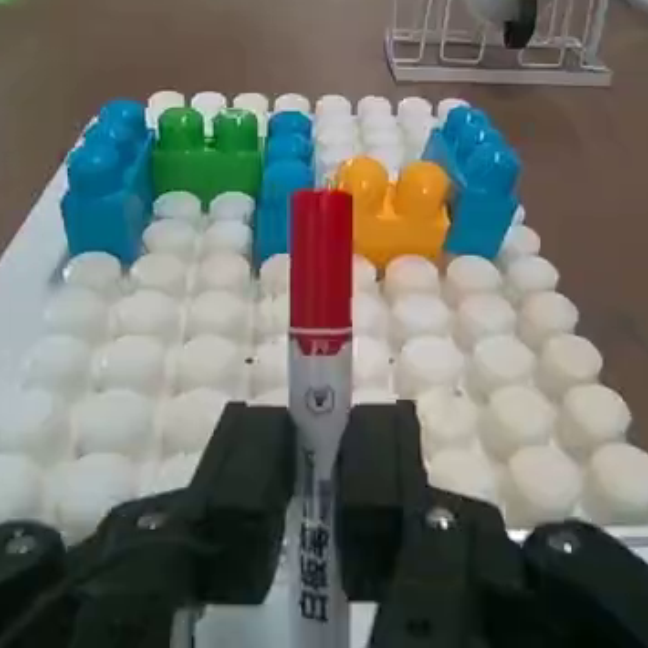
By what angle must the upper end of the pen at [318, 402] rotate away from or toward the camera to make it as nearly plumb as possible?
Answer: Turn it 32° toward the camera.
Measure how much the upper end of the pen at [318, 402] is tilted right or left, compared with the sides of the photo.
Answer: 1° right.
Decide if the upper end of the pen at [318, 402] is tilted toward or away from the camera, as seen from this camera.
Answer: Toward the camera.
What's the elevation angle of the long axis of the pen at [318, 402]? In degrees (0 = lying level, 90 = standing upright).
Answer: 58°.
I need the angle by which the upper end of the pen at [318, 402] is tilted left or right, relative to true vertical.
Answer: 1° left.
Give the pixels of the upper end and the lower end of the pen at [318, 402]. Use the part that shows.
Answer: [324, 190] and [312, 647]
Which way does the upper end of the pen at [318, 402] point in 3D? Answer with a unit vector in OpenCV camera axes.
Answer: x=0.02, y=-0.99, z=-0.14
